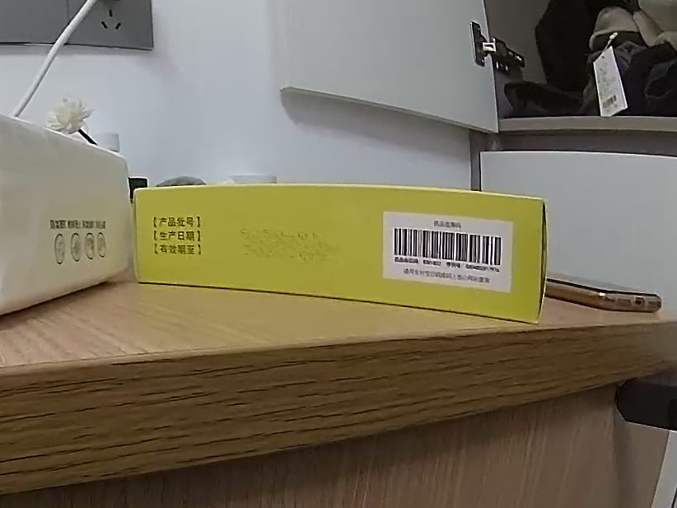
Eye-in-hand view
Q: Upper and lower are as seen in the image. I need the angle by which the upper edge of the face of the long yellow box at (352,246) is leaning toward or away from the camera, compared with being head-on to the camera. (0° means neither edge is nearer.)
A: 1 deg away from the camera
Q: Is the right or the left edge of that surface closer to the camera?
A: The right edge
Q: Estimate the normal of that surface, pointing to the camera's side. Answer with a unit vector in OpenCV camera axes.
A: (-0.33, -0.01, -0.94)
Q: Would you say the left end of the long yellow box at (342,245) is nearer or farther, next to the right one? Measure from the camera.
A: Farther
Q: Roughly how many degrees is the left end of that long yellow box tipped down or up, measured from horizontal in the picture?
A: 3 deg up
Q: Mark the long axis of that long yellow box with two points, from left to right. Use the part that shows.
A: (134,241) and (546,262)
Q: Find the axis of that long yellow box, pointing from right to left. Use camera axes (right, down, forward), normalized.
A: (-0.94, -0.03, 0.33)
